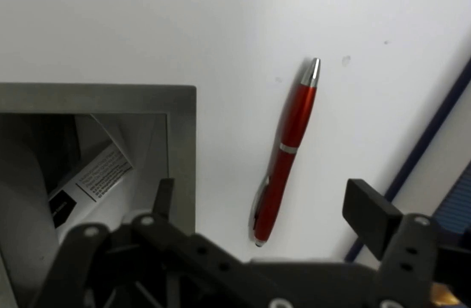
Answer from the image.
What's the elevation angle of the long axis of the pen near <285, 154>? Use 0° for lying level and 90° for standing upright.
2°
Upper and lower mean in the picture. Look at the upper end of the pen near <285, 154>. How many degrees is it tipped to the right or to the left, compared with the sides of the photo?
Right by 18°
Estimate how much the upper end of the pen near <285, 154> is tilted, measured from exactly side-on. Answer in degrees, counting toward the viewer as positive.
24
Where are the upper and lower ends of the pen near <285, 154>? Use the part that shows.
<317, 58> and <255, 245>
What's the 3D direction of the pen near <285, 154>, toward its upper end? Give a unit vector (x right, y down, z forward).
x=0.22, y=-0.88, z=-0.42
